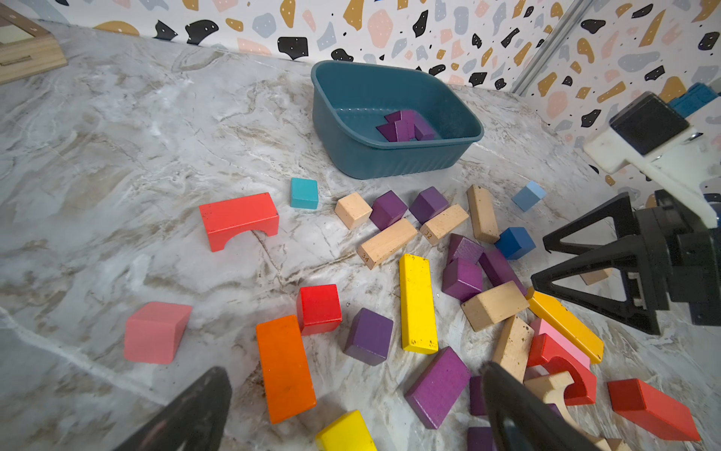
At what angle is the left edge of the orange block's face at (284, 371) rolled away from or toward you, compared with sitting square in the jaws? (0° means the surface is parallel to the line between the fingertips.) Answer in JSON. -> {"direction": "toward", "degrees": 15}
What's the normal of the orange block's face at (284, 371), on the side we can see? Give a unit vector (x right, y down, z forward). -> (0.26, -0.57, -0.78)
